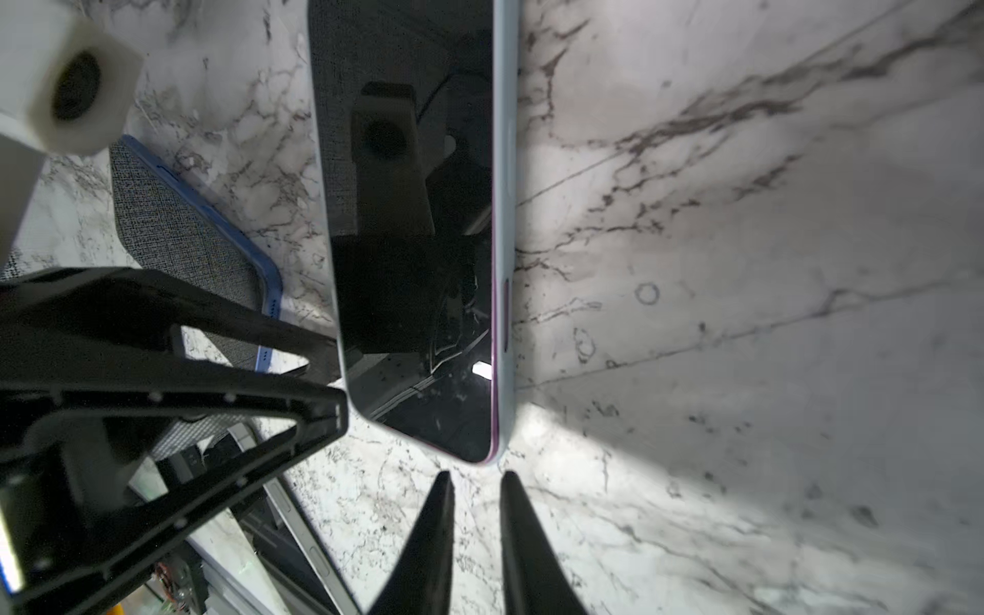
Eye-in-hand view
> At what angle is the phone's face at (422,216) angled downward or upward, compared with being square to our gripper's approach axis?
12 degrees upward
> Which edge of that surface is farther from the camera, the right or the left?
The left edge
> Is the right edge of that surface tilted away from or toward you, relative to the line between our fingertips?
Toward me
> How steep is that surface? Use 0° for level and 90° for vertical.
1 degree
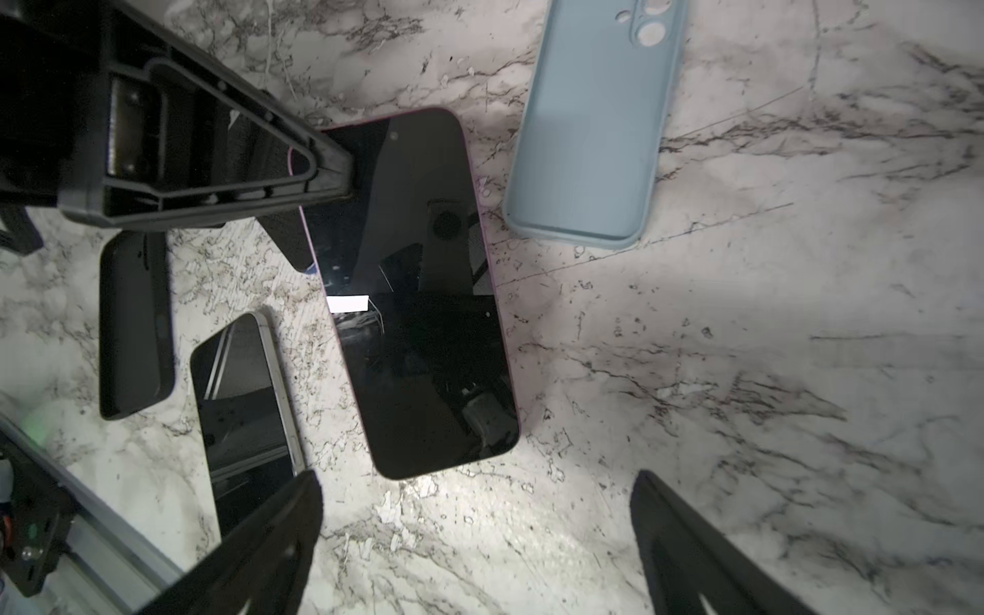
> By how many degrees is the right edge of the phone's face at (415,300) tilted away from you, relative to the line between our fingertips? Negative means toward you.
2
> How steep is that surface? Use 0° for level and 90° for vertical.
28 degrees
